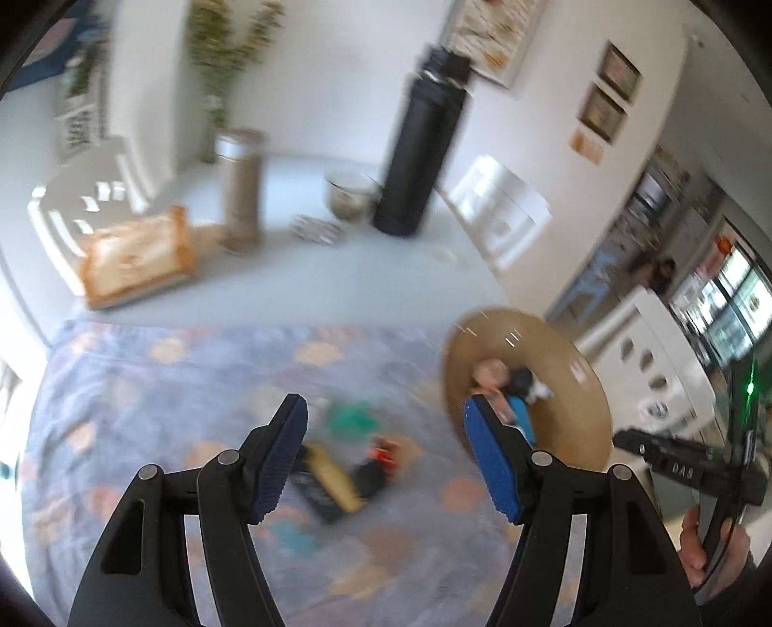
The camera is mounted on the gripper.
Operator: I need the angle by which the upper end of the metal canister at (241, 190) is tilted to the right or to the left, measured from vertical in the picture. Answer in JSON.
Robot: {"direction": "left", "degrees": 2}
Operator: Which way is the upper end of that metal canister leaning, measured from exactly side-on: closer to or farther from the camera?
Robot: closer
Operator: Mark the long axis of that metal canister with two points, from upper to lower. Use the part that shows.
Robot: (240, 129) and (245, 252)
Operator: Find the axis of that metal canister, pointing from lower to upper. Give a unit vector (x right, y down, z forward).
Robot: [0.21, -0.67, -0.71]
